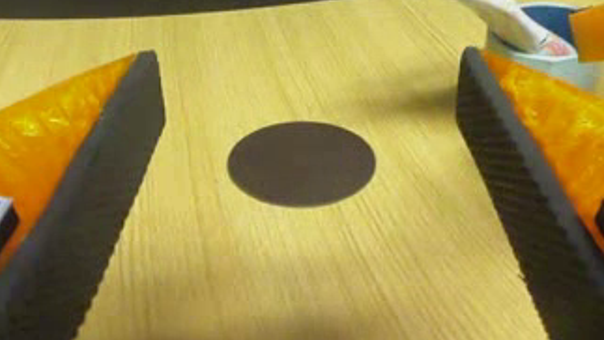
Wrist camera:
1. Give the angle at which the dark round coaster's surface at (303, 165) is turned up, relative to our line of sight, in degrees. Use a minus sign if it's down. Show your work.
Normal (right, down, forward): (0.00, -0.61, -0.79)
Result: 38
